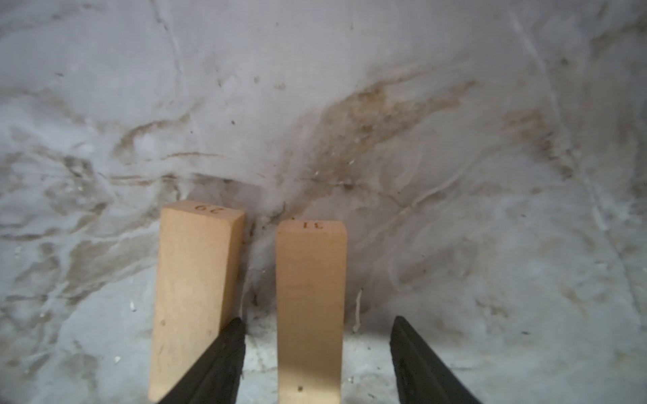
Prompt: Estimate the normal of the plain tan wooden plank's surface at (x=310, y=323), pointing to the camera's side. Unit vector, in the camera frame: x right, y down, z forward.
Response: (0.00, 0.15, -0.99)

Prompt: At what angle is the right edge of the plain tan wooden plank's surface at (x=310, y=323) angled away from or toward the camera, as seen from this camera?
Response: toward by 4°

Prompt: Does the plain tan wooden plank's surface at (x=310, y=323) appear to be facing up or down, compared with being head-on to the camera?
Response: down

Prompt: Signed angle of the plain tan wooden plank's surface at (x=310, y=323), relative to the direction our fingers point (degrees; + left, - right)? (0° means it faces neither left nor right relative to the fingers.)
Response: 2

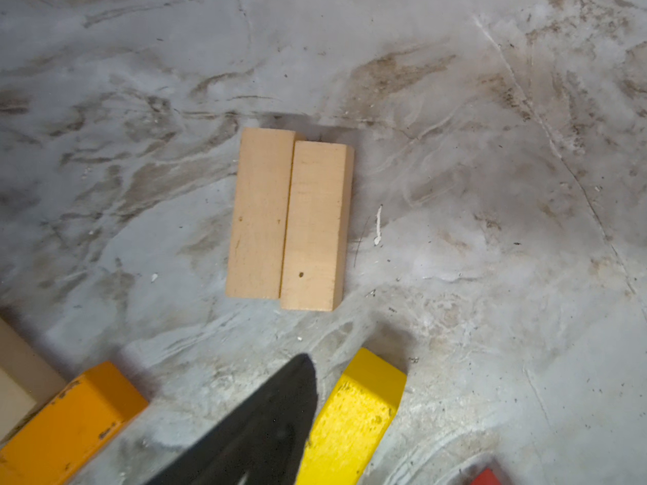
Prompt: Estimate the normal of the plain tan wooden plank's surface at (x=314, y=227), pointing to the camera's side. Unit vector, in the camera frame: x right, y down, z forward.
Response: (-0.35, 0.11, -0.93)

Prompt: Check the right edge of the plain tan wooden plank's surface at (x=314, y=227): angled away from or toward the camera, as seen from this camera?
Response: toward

